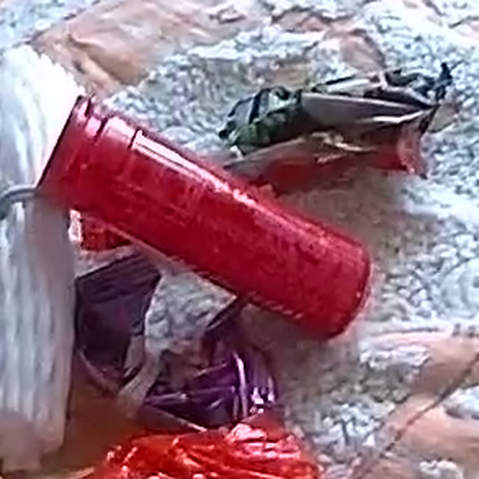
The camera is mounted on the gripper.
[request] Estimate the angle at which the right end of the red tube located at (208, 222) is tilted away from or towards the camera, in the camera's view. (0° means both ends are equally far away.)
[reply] 8° away
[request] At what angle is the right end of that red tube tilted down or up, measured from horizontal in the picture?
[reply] 30° down
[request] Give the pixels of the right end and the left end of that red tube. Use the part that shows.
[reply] (360, 307) and (58, 136)
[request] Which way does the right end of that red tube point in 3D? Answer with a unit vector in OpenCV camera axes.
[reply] x=0.86, y=0.48, z=0.17
